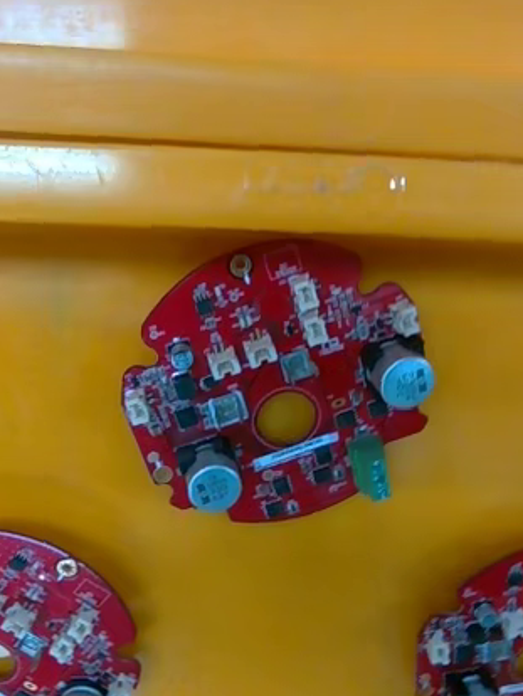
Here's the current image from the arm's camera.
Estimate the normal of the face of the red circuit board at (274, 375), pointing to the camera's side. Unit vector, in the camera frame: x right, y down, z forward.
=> x=0.18, y=0.33, z=-0.93
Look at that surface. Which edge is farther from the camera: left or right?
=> The right edge
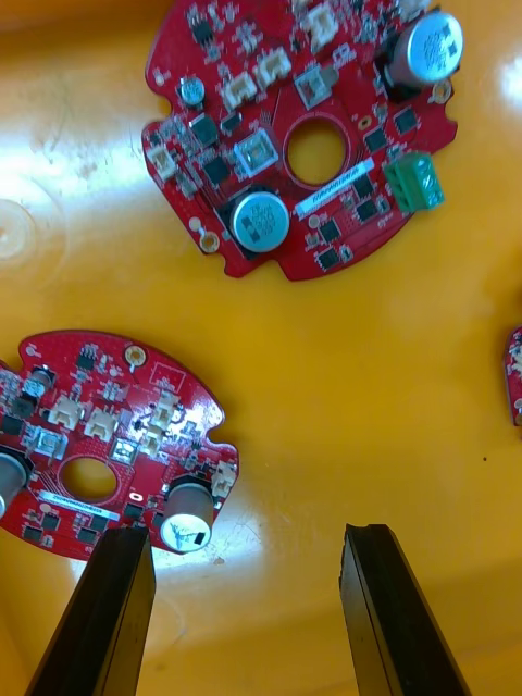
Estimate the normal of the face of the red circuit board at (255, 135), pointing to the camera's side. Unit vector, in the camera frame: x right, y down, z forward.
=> x=0.19, y=0.36, z=-0.92
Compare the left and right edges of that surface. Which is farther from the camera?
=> The right edge
